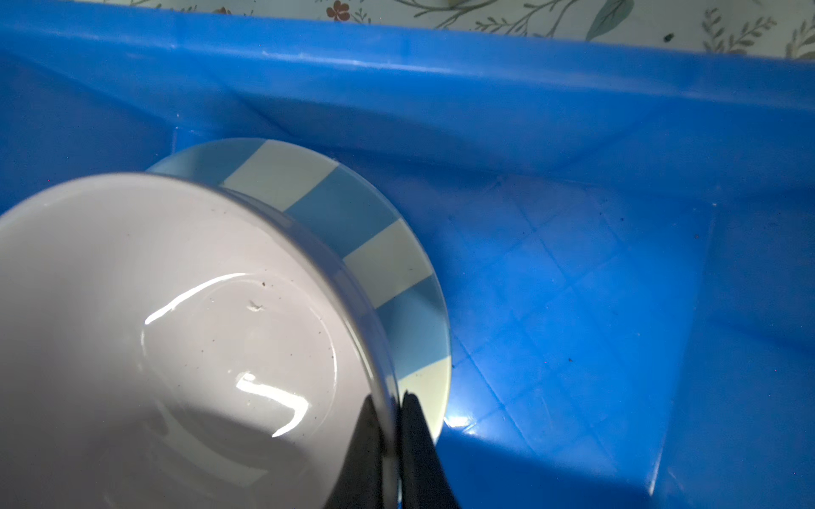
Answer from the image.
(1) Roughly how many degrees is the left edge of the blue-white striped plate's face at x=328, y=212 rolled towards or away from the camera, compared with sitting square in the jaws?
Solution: 7° away from the camera.
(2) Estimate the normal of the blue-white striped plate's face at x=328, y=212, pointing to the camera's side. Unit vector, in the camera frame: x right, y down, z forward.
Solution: x=-0.06, y=0.14, z=-0.99
